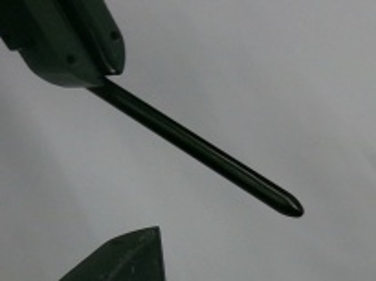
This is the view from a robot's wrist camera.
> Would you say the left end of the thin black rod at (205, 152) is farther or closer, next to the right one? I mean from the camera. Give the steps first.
Ends: left (93, 81); right (301, 214)
Axis, right to left (right, down, forward): [-0.75, -0.48, 0.45]
Result: farther
